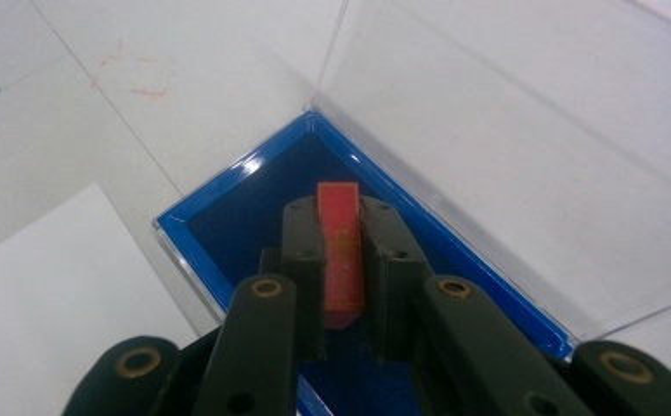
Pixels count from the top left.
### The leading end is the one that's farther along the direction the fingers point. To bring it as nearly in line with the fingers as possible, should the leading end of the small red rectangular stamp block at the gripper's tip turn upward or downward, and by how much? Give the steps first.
Ends: upper column 337, row 182; lower column 348, row 328
Axis, lower to upper (right, down, forward): [-0.06, -0.89, 0.45]
Fingers: [-0.09, -0.31, 0.95]
Result: Turn it 45 degrees downward

